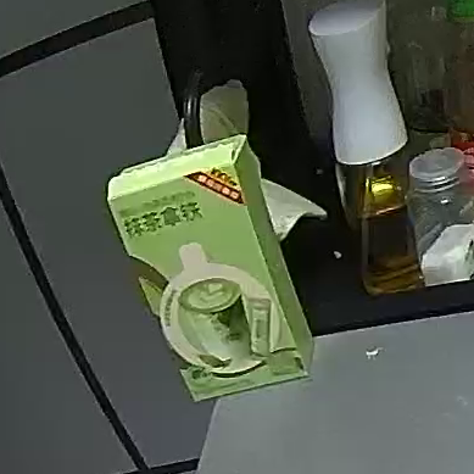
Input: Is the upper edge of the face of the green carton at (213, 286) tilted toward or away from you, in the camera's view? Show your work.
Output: Normal (right, down, forward): (-0.21, 0.53, -0.83)
Result: Toward.
